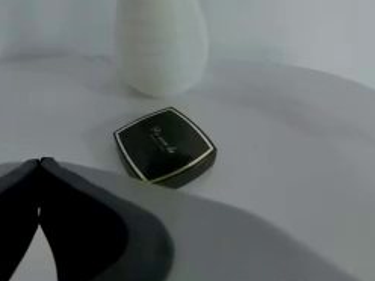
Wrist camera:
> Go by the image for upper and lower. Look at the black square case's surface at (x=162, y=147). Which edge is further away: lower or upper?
the upper edge
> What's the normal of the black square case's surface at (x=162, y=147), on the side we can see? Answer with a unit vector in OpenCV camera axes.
[0.03, -0.64, -0.77]
